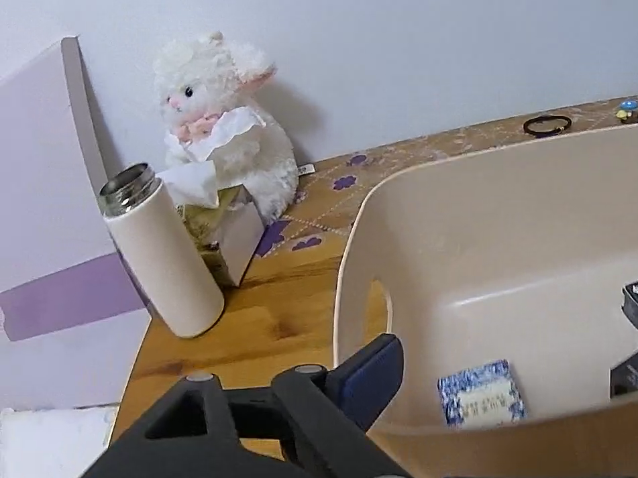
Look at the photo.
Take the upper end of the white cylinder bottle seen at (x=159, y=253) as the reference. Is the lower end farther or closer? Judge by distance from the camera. Farther
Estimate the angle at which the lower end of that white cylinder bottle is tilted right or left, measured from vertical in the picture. 30° right
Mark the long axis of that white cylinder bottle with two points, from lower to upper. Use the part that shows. (x=208, y=328) and (x=117, y=174)
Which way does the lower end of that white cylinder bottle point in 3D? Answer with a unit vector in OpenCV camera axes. x=0.35, y=0.78, z=0.52
